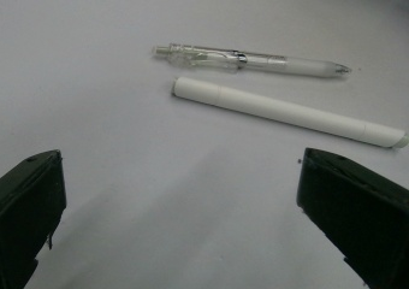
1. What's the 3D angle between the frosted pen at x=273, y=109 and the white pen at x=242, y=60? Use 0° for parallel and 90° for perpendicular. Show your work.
Ends: right x=408, y=142; left x=173, y=85
Axis, left to right (right, down, forward): x=0.96, y=0.24, z=0.15
Other ends: right x=350, y=71; left x=153, y=52
Other axis, left to right: x=0.97, y=0.07, z=0.25
Result: 11°.
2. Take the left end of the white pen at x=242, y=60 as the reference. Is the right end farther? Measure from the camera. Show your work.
Ends: right x=350, y=71; left x=153, y=52
Axis, left to right (right, down, forward): x=0.97, y=0.07, z=0.25
Result: Yep.
